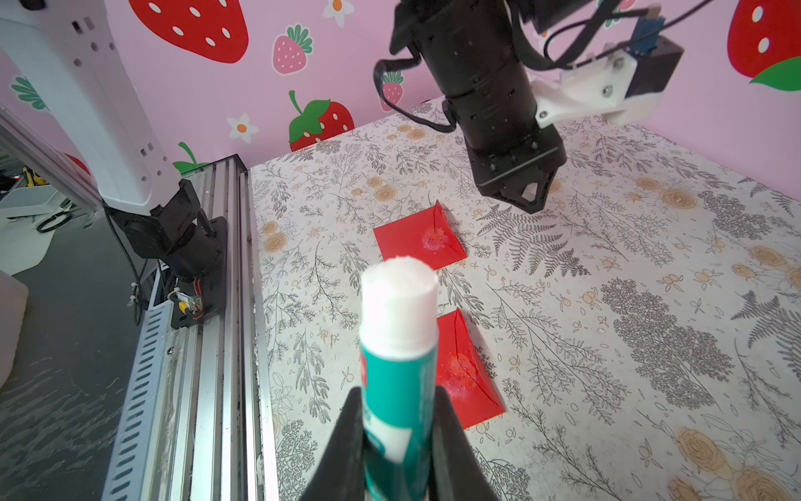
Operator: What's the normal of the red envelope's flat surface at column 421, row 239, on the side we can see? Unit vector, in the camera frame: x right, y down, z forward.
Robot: (-0.14, -0.61, -0.78)
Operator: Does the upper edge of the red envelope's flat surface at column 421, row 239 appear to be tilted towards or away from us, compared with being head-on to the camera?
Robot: Away from us.
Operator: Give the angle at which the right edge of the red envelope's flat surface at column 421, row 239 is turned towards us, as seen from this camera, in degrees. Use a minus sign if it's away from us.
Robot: 6
